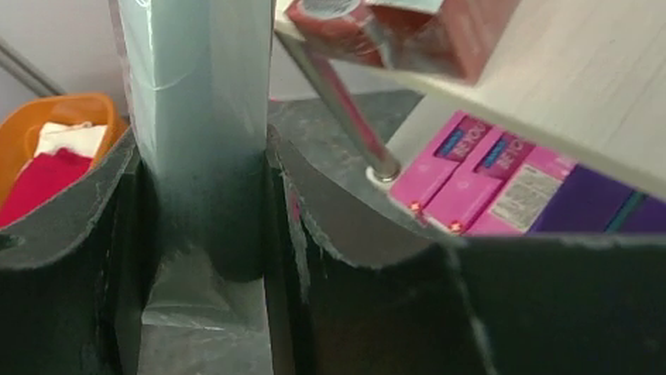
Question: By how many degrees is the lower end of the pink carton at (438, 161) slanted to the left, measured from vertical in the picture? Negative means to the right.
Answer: 40

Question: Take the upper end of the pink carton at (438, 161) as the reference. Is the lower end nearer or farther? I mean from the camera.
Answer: Nearer

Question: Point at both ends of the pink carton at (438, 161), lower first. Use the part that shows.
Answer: (400, 206) and (476, 115)

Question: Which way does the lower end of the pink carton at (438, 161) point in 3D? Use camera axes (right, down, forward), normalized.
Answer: [-0.66, 0.74, -0.12]

